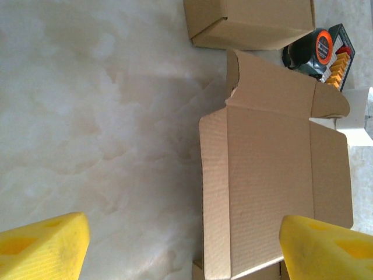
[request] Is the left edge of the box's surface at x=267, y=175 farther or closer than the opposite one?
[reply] Closer
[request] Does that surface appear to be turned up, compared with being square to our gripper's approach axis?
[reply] Yes
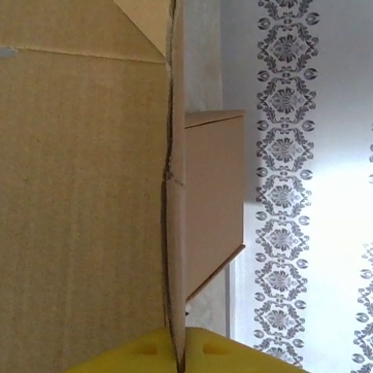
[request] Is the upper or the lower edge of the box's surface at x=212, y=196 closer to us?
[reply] Upper
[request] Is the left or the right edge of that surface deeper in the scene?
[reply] Right
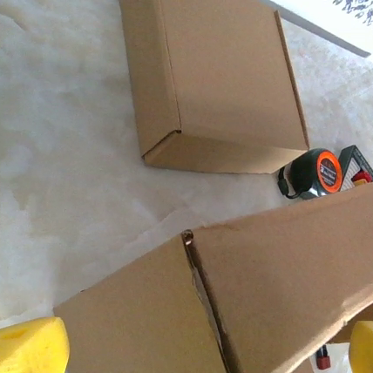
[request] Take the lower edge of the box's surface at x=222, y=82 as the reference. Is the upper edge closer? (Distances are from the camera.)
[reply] No
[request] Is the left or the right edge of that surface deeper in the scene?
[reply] Right
